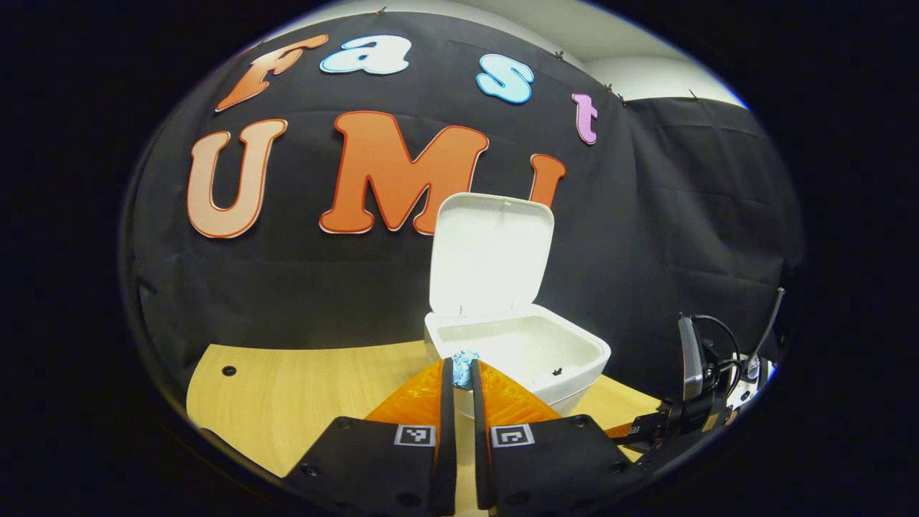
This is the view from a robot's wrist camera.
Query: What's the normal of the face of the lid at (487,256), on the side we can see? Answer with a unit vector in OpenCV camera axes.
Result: (0.34, 0.29, -0.90)
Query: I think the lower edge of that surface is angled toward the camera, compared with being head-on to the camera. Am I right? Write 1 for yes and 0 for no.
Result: 0
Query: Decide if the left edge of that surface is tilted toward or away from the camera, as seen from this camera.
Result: Toward
